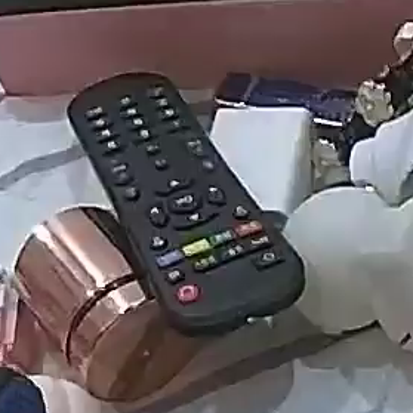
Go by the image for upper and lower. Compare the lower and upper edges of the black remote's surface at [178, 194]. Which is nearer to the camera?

lower

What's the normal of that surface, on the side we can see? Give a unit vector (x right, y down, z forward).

[-0.18, -0.76, -0.63]

